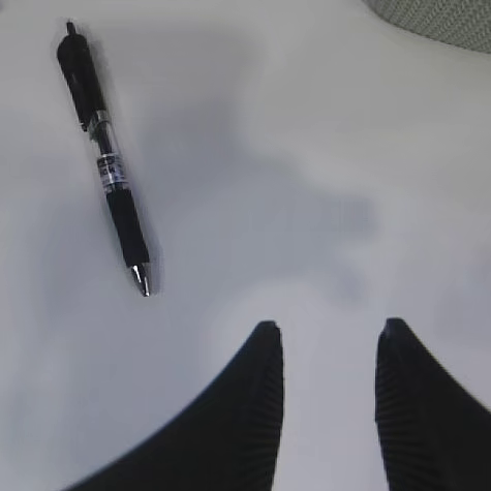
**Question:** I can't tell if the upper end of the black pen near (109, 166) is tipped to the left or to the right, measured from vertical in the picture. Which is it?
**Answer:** to the left

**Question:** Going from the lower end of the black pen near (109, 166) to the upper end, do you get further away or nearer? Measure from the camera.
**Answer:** further away

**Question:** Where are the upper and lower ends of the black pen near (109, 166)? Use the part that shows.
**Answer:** (64, 22) and (149, 295)

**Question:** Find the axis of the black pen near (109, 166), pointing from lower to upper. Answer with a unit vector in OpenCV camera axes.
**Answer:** (-0.31, -0.94, 0.13)

